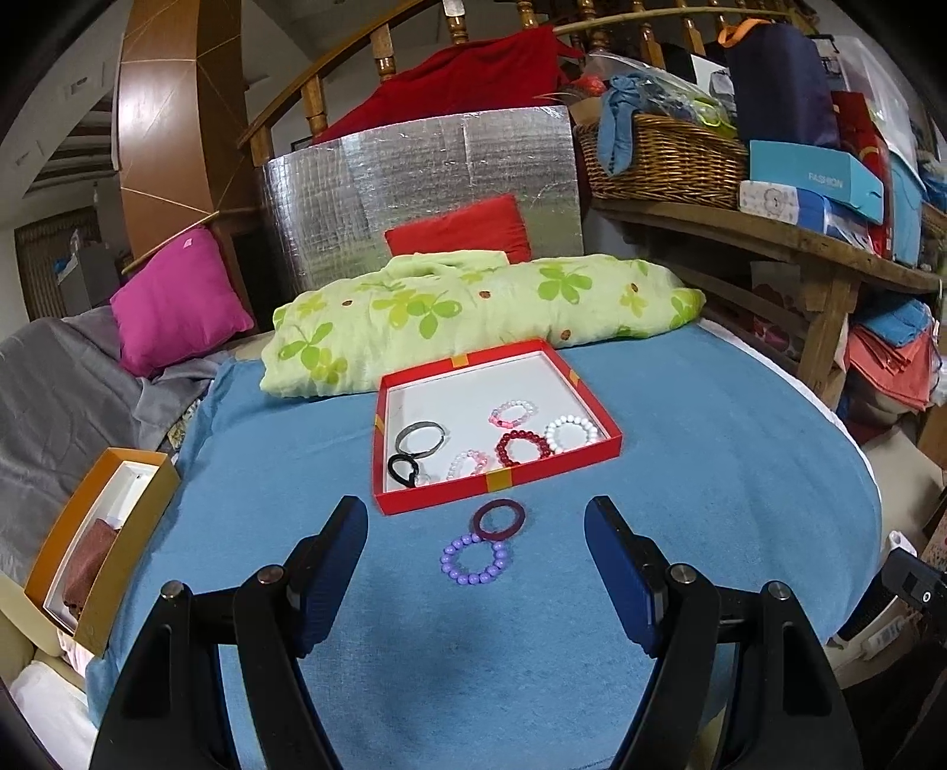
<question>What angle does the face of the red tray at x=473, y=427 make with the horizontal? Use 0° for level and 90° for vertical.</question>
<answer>1°</answer>
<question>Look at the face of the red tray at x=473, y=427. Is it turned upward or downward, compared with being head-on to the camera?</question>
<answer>Up</answer>
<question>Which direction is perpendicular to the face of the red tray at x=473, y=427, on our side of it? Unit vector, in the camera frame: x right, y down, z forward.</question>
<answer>x=-0.16, y=-0.85, z=-0.51</answer>
